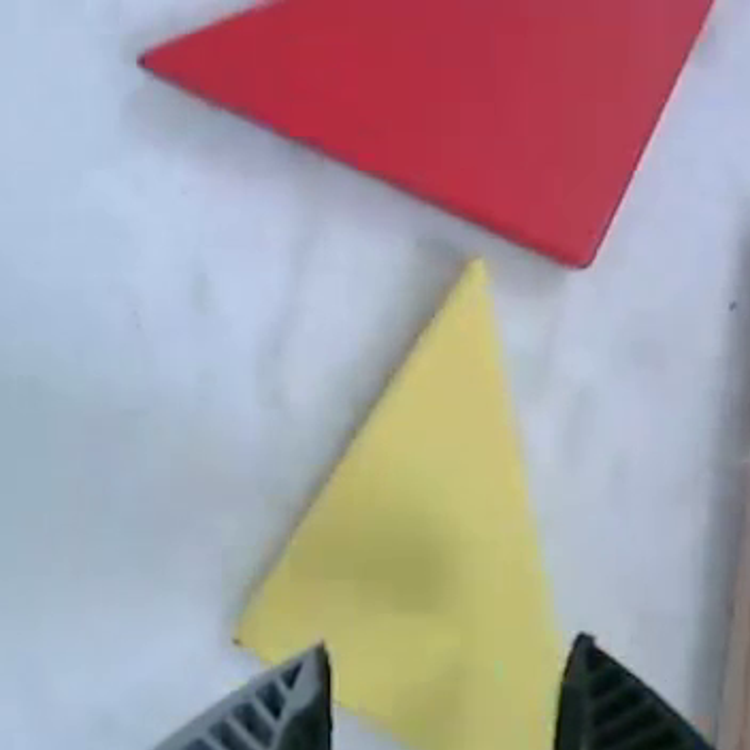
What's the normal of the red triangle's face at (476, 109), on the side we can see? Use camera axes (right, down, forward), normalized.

x=-0.03, y=0.01, z=-1.00

